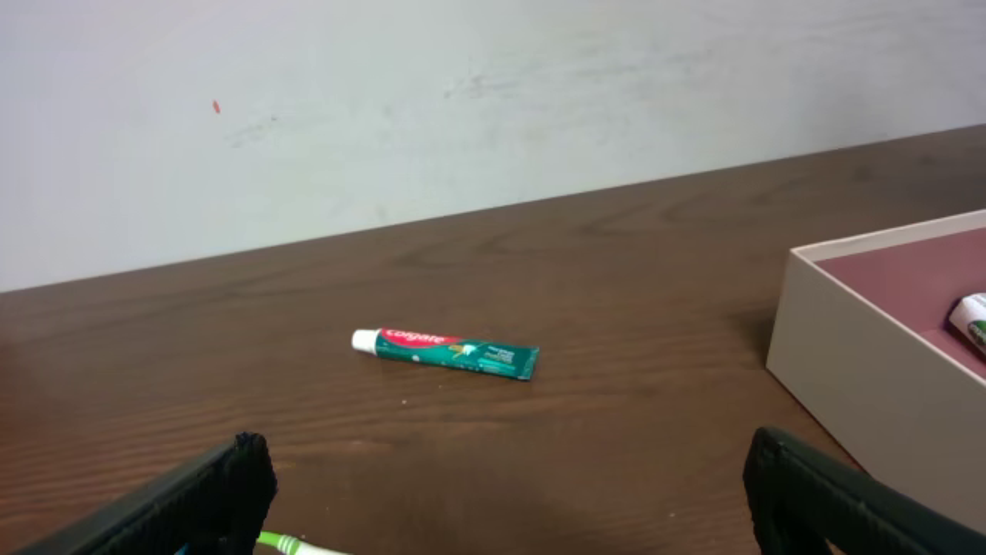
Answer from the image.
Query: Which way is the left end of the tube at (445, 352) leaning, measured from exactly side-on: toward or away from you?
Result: Away from me.
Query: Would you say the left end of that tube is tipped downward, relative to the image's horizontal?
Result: No.
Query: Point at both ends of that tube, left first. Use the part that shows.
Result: (352, 337) and (536, 366)
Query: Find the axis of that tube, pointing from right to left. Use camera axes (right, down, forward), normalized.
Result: (-0.95, -0.10, 0.28)
